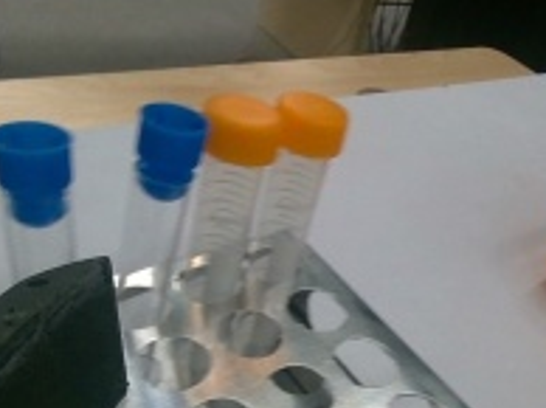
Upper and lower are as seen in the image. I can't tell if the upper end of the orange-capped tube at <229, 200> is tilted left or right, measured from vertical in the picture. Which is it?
right

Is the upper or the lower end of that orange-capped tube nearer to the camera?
upper

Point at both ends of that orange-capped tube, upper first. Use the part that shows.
<248, 96> and <210, 302>

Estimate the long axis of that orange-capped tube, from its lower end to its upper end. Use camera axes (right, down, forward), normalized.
x=0.20, y=-0.83, z=-0.53

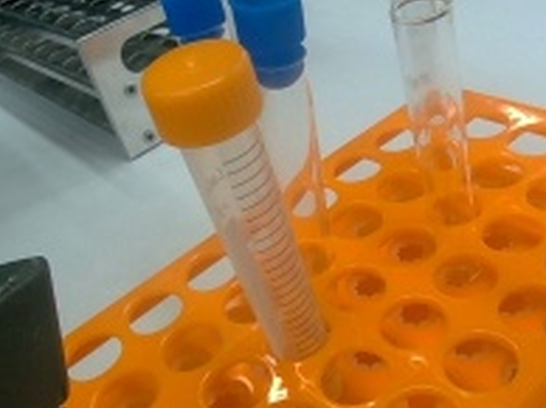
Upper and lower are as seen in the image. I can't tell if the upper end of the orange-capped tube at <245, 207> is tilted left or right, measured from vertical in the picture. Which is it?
left

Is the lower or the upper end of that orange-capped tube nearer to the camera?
upper

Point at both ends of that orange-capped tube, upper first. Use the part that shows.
<181, 47> and <305, 356>

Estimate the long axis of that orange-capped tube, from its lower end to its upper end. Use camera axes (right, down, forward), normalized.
x=-0.25, y=-0.72, z=-0.64

